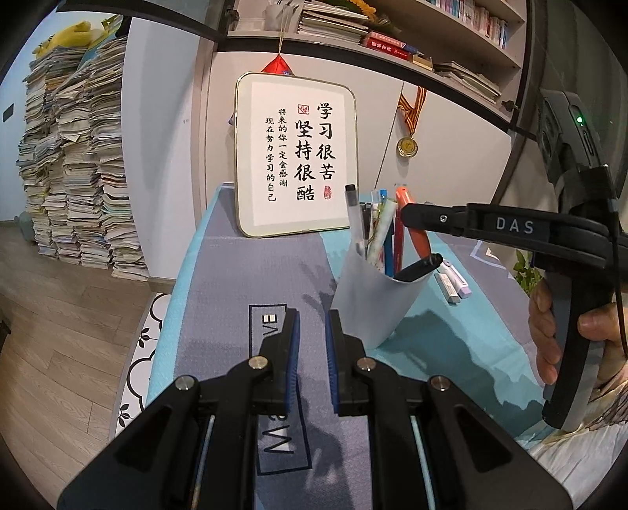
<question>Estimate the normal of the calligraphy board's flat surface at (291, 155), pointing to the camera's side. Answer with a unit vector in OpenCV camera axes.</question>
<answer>(0.44, 0.22, -0.87)</answer>
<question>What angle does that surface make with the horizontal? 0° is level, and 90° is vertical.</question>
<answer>65 degrees</answer>
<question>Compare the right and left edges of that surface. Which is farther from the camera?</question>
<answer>right</answer>
